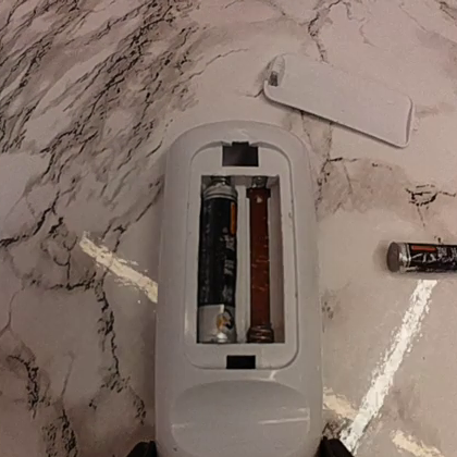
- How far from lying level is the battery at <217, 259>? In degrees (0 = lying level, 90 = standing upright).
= 2°
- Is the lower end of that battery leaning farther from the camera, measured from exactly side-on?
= no
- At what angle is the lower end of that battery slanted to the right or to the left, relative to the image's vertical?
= to the left by 1°
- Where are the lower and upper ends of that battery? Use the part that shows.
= <216, 342> and <220, 176>
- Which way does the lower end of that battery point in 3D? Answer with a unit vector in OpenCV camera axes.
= x=-0.02, y=0.93, z=-0.36
